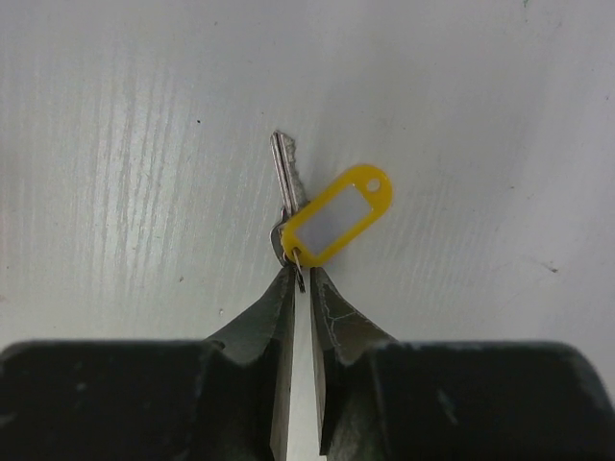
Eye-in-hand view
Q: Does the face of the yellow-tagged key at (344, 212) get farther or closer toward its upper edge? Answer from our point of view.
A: closer
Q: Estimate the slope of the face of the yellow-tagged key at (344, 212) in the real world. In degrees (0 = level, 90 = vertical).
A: 1 deg
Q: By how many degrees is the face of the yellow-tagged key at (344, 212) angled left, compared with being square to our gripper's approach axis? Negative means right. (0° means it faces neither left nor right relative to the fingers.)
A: -7
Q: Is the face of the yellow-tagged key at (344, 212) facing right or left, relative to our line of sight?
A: right
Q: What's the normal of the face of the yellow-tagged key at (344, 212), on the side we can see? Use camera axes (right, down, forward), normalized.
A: x=0.10, y=0.28, z=-0.95
